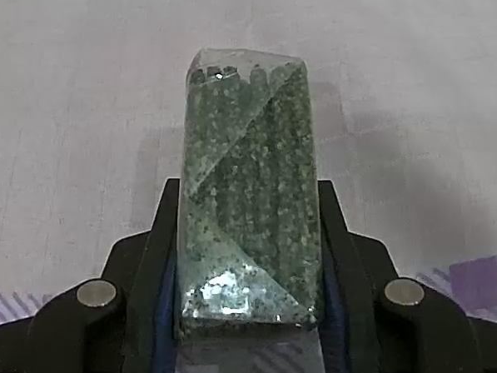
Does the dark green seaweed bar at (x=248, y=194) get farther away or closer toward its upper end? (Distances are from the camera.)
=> farther away
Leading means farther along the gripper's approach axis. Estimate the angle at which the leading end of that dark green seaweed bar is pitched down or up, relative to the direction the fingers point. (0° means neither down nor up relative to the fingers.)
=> 40° up
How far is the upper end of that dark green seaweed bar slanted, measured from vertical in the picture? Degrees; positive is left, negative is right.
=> -2
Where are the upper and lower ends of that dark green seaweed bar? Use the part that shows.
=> (x=253, y=49) and (x=242, y=338)
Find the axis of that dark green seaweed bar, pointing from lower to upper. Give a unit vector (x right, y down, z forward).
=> (0.04, -0.93, 0.38)
